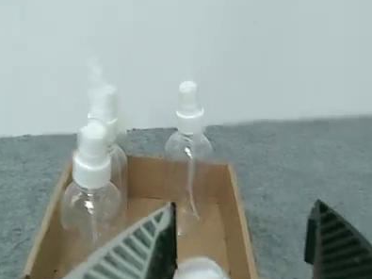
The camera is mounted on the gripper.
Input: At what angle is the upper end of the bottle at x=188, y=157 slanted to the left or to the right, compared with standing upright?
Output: left by 4 degrees
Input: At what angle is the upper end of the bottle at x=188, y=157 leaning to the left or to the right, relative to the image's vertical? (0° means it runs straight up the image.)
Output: right by 2 degrees
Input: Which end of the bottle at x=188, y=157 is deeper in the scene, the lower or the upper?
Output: lower
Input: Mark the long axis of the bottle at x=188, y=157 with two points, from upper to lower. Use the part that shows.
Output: x=191, y=81 and x=185, y=235
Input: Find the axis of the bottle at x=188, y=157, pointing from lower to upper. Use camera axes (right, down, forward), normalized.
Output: [0.03, -0.77, -0.64]
